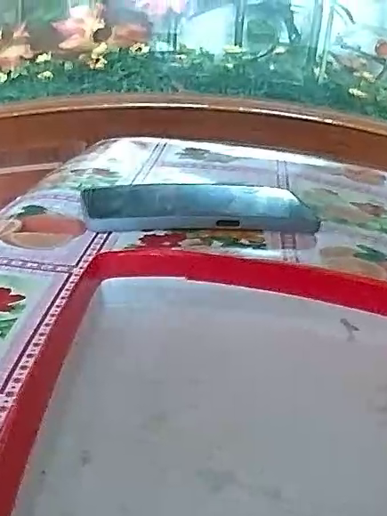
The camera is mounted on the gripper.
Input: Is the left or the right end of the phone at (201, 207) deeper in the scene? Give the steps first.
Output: Ends: right (320, 215); left (81, 211)
Axis, left to right (right, down, forward): [0.98, -0.01, 0.21]
Result: right
